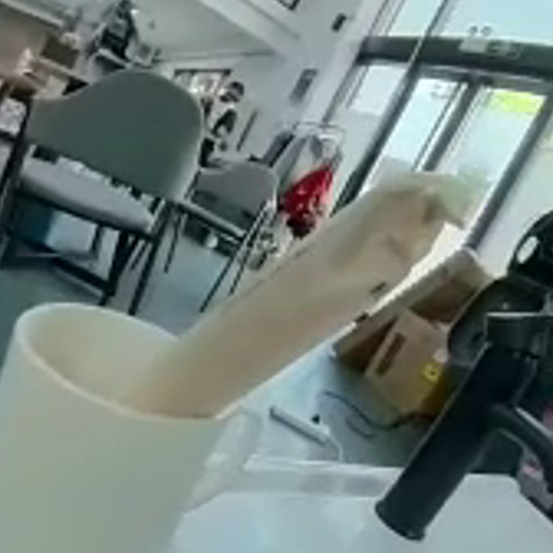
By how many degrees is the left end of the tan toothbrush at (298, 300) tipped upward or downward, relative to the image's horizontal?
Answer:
37 degrees downward
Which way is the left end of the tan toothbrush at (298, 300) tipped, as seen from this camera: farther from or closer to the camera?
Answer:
Farther from the camera
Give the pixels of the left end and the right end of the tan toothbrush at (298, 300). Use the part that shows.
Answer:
(143, 421) and (463, 177)
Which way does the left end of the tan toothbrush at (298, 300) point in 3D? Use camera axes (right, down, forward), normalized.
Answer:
x=-0.75, y=0.60, z=0.26
